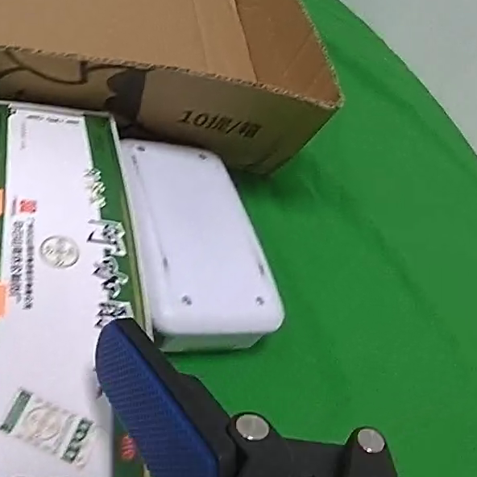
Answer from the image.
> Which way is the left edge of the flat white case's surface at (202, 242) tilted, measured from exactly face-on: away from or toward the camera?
Toward.
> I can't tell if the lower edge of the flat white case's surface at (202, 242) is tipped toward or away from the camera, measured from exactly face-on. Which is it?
Toward.
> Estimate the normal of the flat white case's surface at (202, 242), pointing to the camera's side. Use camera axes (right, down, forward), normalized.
(0.47, -0.64, -0.61)
